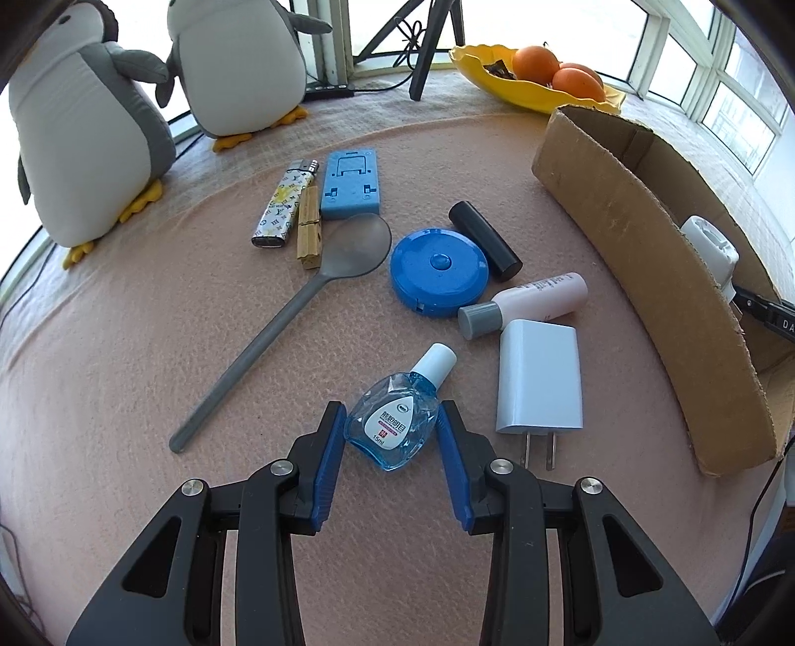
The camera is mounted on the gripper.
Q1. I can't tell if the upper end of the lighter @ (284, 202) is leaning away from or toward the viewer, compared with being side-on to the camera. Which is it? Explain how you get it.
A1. Ends: upper (305, 155); lower (266, 250)
Axis, lower to upper (right, down, forward): x=0.05, y=-0.89, z=0.45
Result: Away from the viewer

